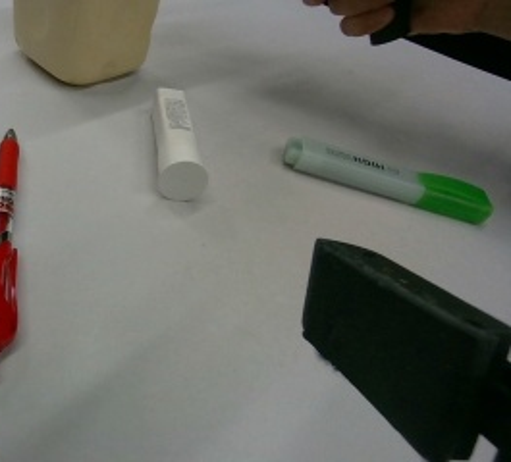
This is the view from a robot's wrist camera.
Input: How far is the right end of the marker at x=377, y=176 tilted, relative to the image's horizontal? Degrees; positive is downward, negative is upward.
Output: 16
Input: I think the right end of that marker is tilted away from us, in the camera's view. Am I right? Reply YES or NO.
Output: YES
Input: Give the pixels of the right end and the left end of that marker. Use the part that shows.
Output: x=493, y=210 and x=284, y=149
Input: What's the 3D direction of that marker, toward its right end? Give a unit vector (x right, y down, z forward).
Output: (0.93, 0.31, 0.22)
